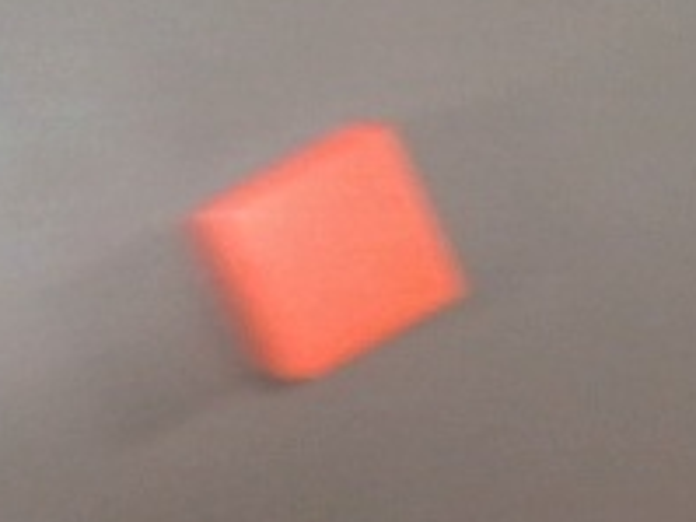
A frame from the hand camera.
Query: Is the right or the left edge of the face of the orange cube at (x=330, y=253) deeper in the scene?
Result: Right.
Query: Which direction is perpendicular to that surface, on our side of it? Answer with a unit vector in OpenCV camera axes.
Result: (0.21, -0.02, -0.98)
